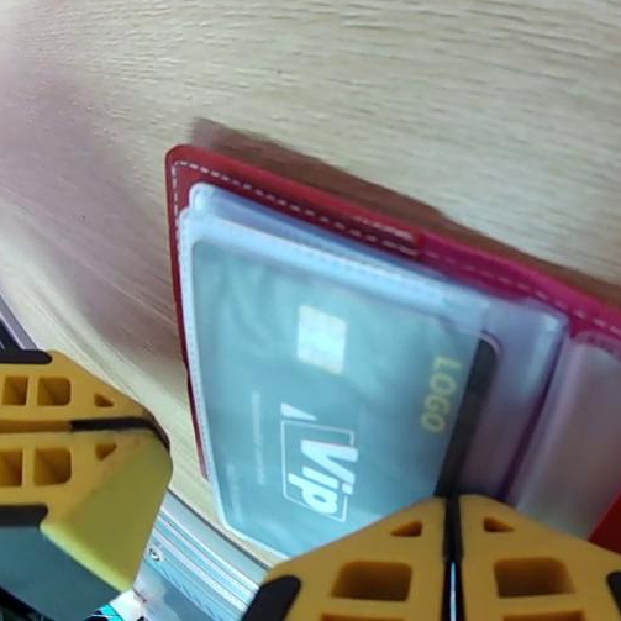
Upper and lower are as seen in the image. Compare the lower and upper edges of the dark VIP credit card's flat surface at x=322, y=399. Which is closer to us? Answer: upper
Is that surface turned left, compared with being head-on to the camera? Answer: yes
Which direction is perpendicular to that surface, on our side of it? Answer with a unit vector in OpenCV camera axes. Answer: x=-0.51, y=0.42, z=-0.75
